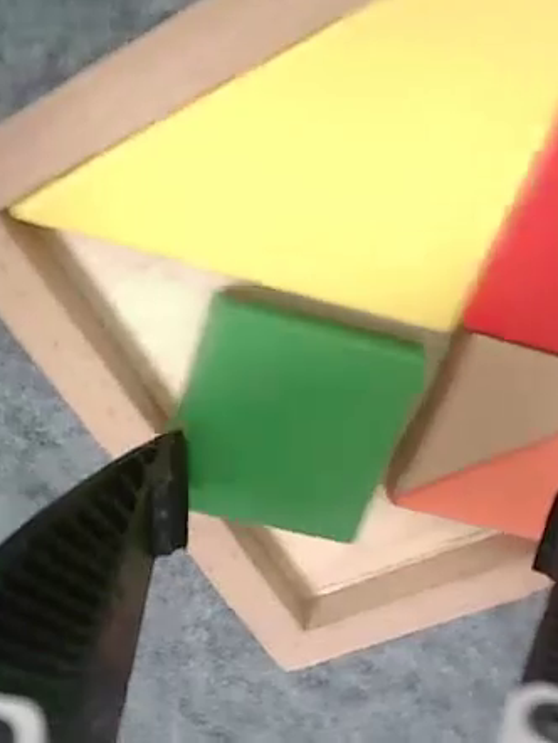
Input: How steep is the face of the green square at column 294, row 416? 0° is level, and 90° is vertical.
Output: 3°
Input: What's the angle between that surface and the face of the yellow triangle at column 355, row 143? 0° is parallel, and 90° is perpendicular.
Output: 1°
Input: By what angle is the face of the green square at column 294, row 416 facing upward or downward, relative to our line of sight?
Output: 33° down
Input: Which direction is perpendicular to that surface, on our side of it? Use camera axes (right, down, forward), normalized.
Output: x=-0.03, y=0.49, z=-0.87
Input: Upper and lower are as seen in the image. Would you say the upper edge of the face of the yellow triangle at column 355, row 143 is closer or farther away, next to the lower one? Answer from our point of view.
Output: closer
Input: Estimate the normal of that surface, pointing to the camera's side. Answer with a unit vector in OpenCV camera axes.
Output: x=-0.04, y=0.49, z=-0.87
